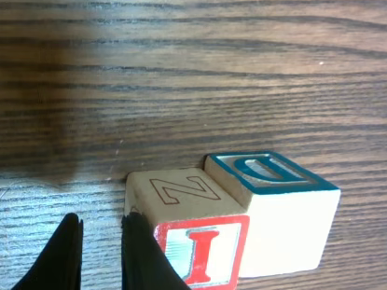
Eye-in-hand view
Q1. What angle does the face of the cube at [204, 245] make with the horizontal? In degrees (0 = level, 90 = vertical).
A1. 2 degrees

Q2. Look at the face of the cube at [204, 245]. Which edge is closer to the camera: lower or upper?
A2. upper

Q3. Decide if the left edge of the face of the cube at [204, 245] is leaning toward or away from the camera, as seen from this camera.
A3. toward

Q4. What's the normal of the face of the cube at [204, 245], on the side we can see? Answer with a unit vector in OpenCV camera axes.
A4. [0.44, 0.34, -0.83]

